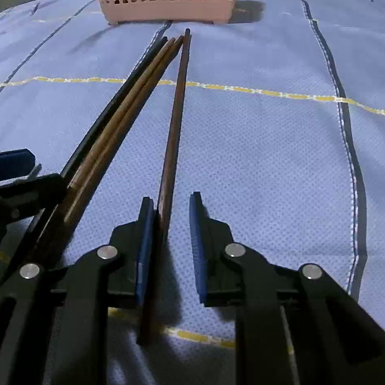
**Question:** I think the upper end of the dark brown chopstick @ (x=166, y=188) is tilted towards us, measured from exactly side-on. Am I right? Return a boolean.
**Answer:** false

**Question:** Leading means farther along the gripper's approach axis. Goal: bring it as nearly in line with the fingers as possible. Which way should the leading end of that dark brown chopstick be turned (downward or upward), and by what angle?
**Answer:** turn it 39° down

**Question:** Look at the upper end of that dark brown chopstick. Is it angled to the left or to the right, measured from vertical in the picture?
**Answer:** right

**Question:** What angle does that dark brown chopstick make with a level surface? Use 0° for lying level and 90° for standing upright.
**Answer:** 0°

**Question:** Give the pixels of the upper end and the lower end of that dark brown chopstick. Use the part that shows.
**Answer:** (x=189, y=29) and (x=144, y=345)

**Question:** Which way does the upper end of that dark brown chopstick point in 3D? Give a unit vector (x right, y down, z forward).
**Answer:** x=0.08, y=-0.90, z=0.42

